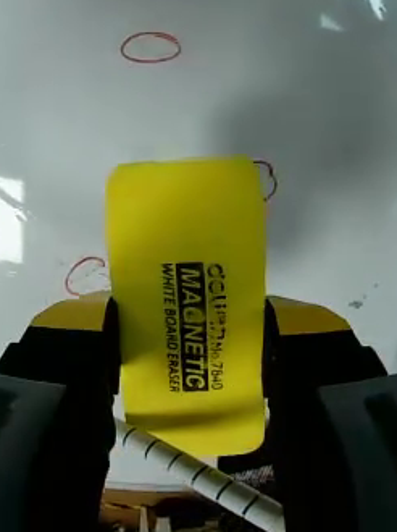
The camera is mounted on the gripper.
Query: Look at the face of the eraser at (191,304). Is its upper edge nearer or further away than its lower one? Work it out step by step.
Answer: Normal (right, down, forward): x=0.04, y=0.14, z=-0.99
Result: nearer
